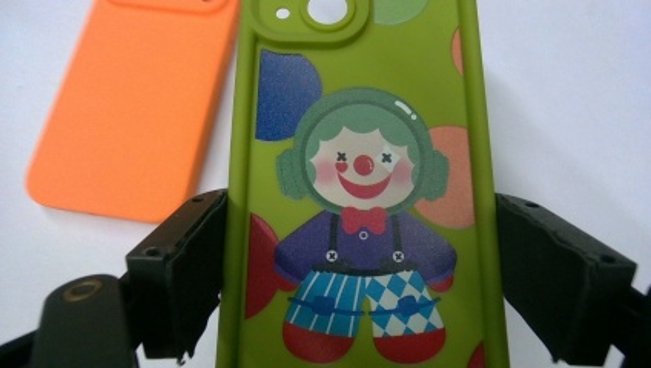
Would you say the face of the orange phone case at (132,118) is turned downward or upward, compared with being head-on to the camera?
Up.

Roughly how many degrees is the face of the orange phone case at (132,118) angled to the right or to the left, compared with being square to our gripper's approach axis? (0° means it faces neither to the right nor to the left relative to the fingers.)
Left by 4°.

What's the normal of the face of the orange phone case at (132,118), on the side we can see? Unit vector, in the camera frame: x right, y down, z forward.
(-0.05, -0.26, -0.97)

